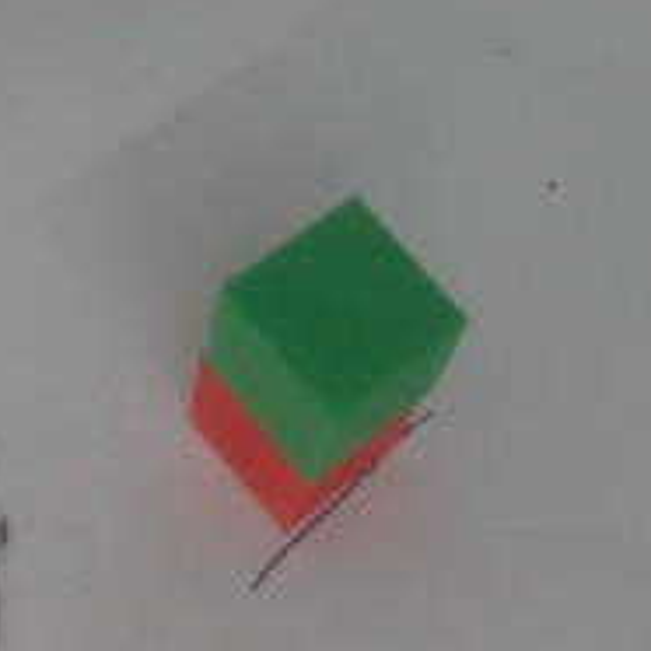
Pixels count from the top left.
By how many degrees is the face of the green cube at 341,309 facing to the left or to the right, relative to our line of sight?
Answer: 7° right
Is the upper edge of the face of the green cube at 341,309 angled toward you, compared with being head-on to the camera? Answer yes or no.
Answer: no
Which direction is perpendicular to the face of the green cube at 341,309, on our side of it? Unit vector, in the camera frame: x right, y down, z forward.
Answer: x=0.11, y=-0.37, z=-0.92
